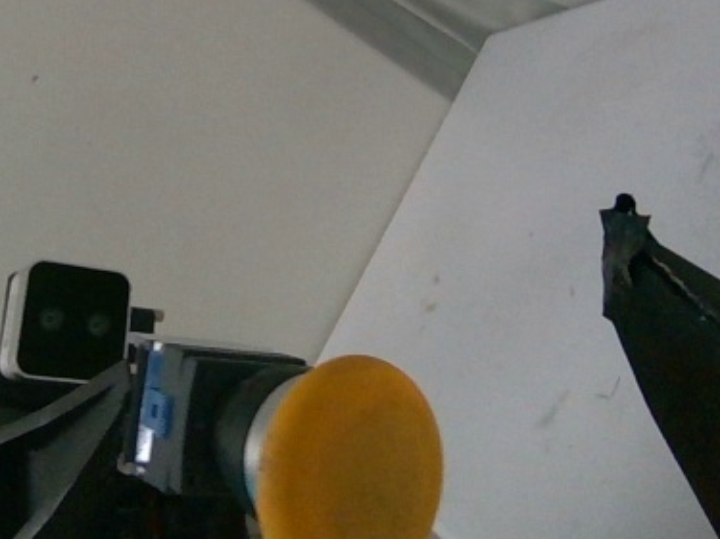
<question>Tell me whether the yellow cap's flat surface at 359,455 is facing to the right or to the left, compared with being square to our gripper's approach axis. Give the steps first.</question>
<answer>Normal (right, down, forward): x=0.47, y=0.01, z=-0.88
Fingers: x=-0.16, y=-0.68, z=0.71
Result: to the right</answer>
